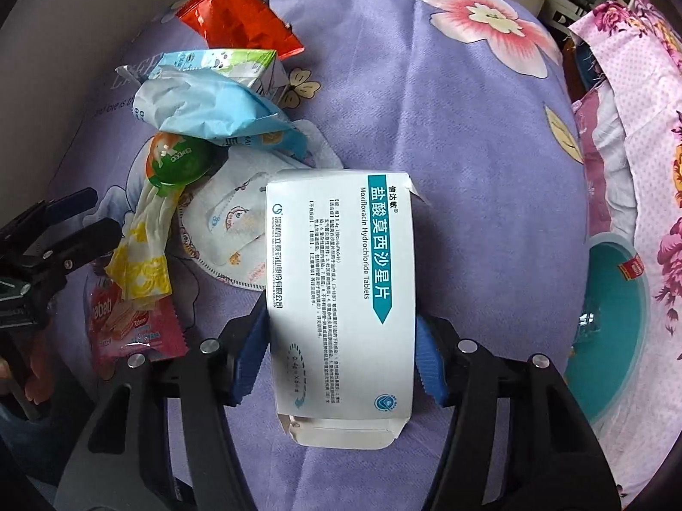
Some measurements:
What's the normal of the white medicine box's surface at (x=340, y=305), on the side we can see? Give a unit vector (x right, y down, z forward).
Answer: x=-0.12, y=-0.03, z=-0.99
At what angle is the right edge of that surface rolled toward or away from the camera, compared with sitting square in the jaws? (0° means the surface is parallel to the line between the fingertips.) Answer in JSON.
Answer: {"direction": "toward", "degrees": 7}
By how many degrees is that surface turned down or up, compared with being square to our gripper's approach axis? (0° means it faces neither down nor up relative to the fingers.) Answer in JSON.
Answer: {"direction": "up", "degrees": 22}
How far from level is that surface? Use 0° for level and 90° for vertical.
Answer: 5 degrees
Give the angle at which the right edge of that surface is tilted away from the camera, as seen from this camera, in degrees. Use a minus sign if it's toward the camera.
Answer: -7
